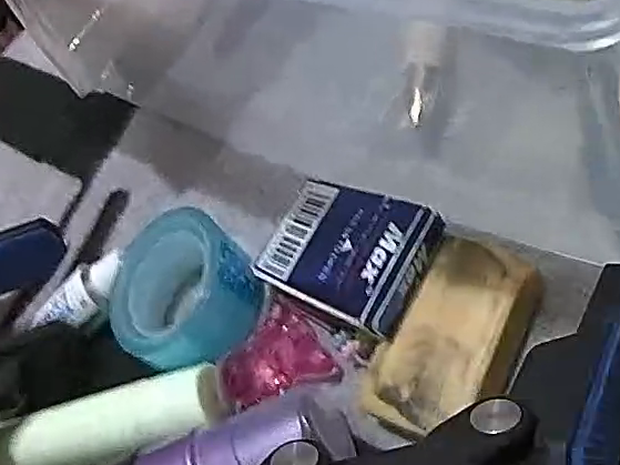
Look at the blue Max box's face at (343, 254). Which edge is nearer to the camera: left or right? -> Right
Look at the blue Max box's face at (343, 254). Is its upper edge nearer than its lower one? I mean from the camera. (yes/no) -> No
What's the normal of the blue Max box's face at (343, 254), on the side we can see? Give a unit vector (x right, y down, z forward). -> (-0.67, -0.52, -0.54)
